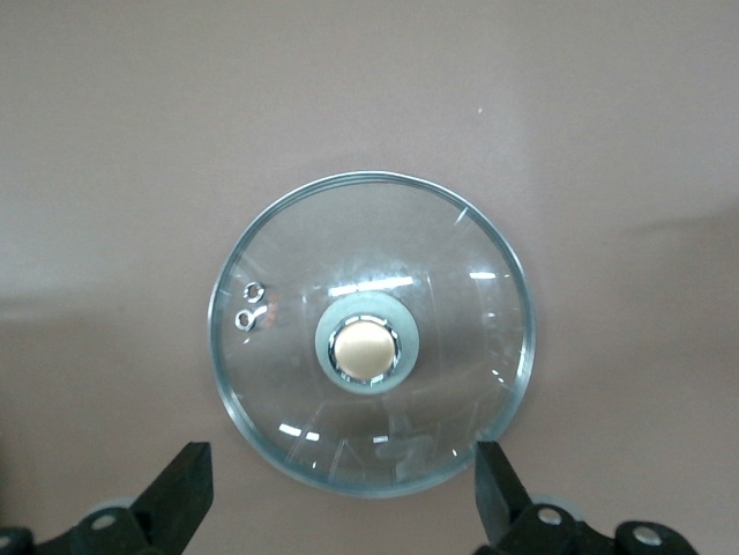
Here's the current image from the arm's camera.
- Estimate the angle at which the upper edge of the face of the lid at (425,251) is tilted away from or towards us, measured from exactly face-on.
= Away from us by 3°
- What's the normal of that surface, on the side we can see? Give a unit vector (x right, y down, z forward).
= [-0.03, 0.01, -1.00]
